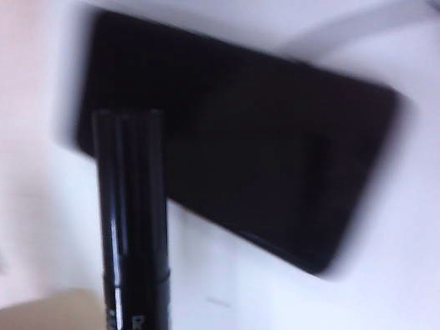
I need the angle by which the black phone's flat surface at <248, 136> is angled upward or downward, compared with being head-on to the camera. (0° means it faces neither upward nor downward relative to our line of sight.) 0 deg
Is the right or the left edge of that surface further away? left
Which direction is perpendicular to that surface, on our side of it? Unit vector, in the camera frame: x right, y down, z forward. x=-0.45, y=0.06, z=-0.89
